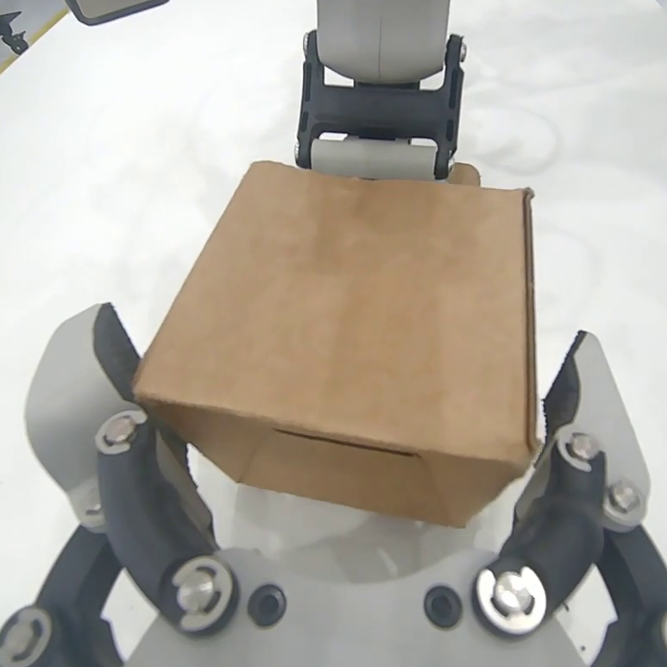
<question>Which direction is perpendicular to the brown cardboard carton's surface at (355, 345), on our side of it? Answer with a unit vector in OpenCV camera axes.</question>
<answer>x=-0.07, y=-0.52, z=-0.85</answer>
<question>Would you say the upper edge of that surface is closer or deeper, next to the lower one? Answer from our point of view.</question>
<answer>Deeper.</answer>
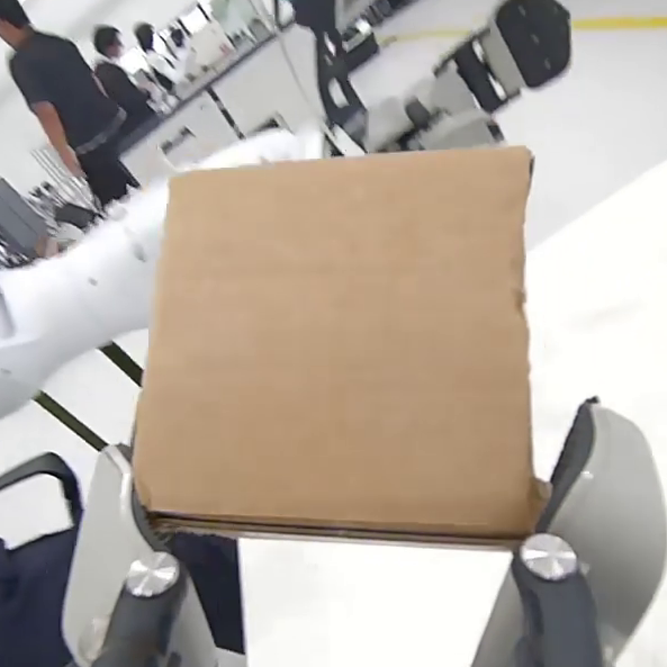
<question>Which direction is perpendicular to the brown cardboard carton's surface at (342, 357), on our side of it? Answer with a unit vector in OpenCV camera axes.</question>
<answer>x=-0.18, y=-0.38, z=-0.91</answer>
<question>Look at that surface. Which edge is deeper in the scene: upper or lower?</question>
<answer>Upper.</answer>
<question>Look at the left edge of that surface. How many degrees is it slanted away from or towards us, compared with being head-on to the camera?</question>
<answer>10 degrees away.</answer>
